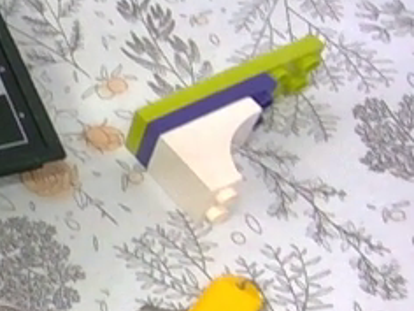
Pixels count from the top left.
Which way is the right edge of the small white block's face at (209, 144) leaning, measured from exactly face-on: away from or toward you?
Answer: away
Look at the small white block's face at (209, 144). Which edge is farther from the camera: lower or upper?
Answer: upper
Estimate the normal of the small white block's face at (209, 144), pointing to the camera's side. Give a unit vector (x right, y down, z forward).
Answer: (0.22, -0.57, -0.79)
